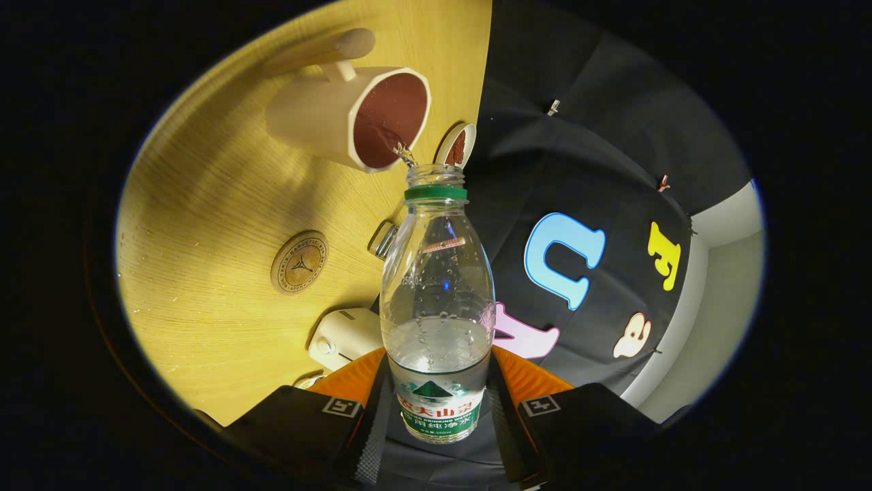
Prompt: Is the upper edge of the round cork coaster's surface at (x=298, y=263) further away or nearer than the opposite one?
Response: nearer

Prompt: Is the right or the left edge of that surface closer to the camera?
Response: the left edge

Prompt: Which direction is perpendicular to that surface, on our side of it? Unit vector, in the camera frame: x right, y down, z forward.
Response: [0.91, 0.38, -0.19]

